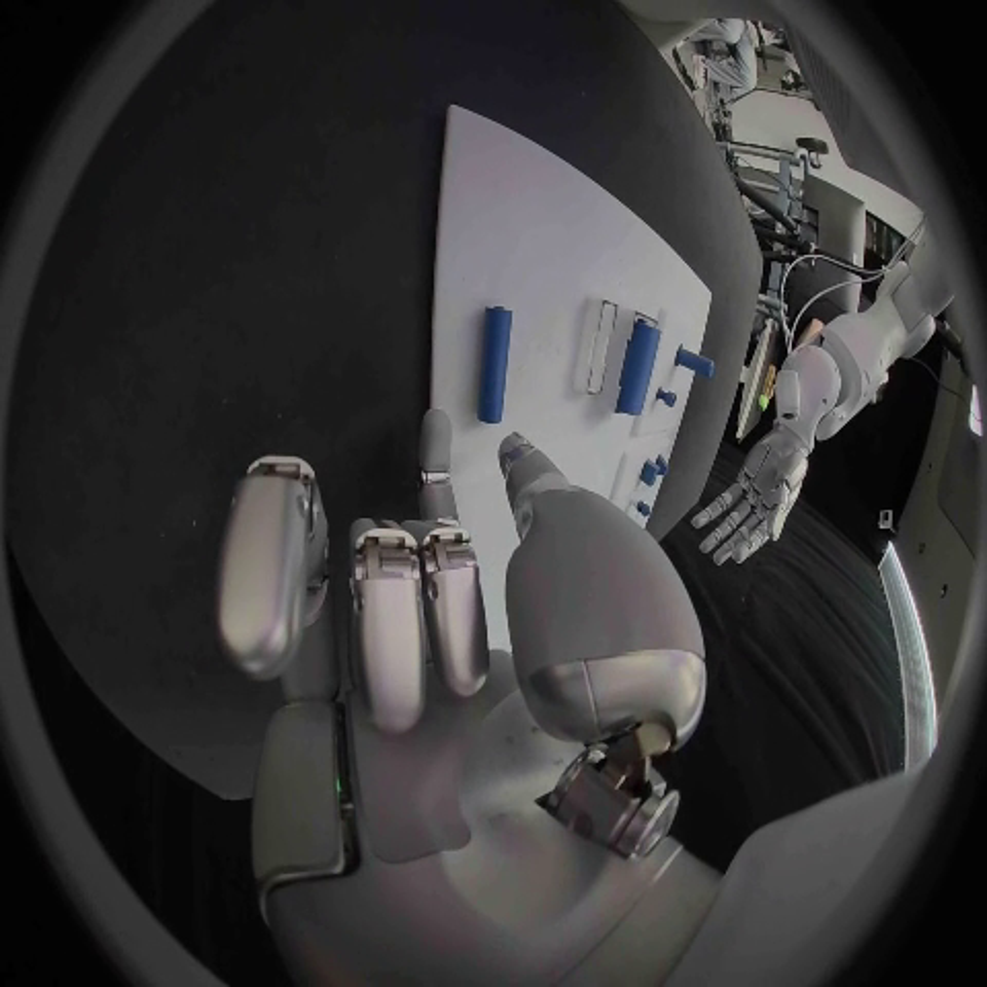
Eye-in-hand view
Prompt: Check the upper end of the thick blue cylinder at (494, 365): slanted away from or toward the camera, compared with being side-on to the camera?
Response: toward

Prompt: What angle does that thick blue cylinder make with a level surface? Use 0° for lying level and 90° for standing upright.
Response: 1°

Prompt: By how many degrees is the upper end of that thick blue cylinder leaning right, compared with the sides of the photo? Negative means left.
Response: 5

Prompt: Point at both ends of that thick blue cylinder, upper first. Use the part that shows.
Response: (499, 307) and (489, 423)

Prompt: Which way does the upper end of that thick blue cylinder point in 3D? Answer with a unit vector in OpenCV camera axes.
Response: (0.10, -0.84, -0.53)

